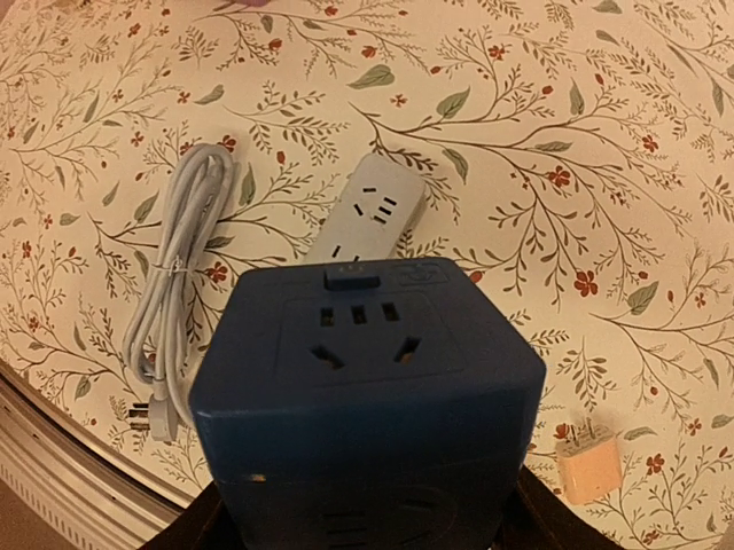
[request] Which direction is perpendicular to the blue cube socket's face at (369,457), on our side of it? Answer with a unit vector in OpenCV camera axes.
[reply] [0.11, 0.35, -0.93]
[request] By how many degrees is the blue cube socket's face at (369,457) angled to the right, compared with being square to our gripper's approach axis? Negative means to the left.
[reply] 7
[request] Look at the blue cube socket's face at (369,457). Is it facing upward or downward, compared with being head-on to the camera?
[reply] Down.
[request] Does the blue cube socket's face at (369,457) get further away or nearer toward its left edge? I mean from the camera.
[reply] Nearer.
